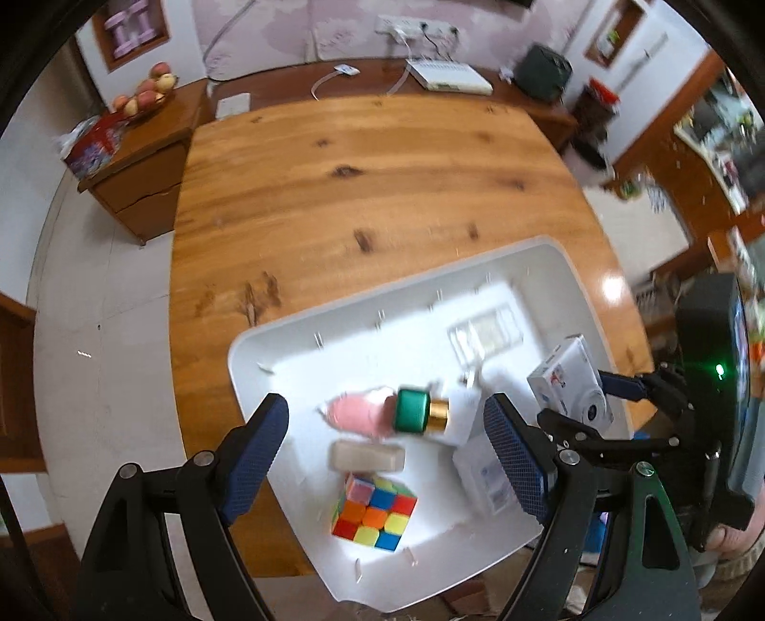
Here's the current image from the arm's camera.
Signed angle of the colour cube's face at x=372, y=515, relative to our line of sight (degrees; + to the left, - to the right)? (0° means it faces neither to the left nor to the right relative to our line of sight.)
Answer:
-6
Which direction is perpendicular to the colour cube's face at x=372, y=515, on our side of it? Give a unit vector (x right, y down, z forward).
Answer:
(0.14, -0.31, -0.94)
